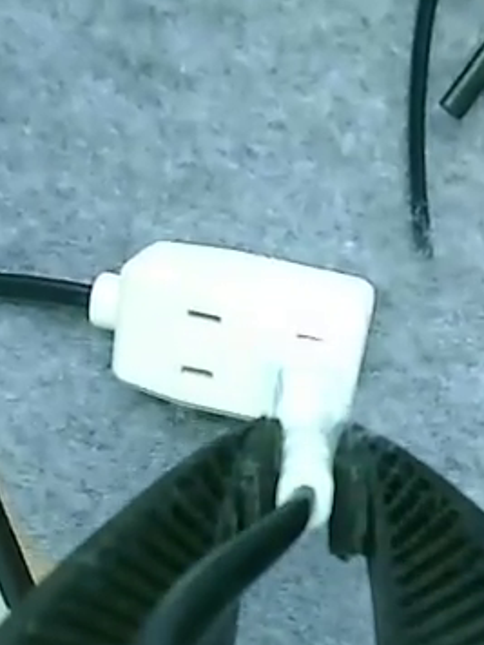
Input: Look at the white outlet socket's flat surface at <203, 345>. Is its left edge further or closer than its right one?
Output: further
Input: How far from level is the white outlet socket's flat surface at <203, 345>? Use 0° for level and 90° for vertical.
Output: 7°
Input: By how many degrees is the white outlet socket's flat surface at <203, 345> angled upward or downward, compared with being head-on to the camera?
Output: 15° downward
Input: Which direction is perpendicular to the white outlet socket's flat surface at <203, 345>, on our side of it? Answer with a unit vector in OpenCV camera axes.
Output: [-0.29, 0.22, -0.93]
